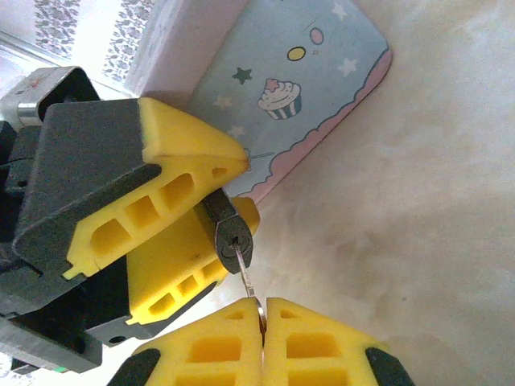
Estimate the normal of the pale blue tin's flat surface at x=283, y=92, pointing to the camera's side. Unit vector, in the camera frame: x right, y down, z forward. x=0.14, y=0.73, z=-0.67
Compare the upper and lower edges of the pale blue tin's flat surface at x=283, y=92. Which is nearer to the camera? Upper
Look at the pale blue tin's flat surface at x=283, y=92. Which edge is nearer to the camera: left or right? Left
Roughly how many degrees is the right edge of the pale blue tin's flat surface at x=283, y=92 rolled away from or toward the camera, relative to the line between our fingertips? Away by 8°
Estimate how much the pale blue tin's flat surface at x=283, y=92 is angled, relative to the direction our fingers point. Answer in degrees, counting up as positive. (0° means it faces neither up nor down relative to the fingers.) -22
